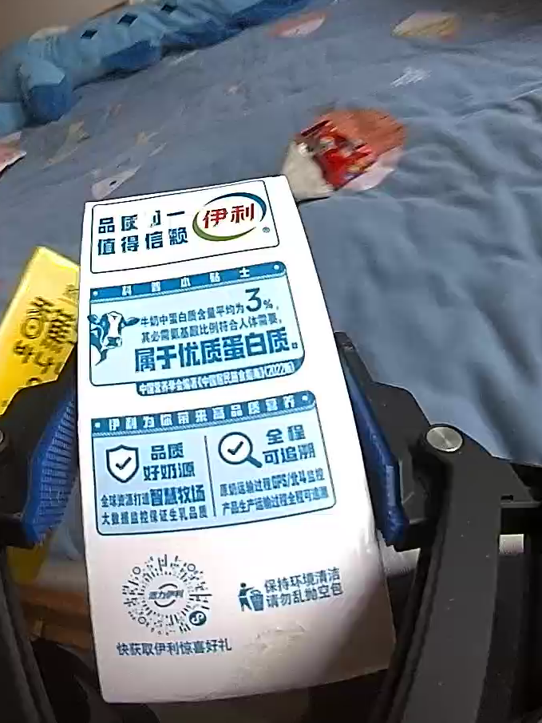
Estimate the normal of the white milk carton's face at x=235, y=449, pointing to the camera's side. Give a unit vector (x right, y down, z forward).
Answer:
[0.05, -0.37, -0.93]
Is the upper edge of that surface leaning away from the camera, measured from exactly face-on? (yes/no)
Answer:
Yes.
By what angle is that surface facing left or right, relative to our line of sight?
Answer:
0°.
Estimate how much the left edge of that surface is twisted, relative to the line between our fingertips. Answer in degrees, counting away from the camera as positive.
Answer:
3
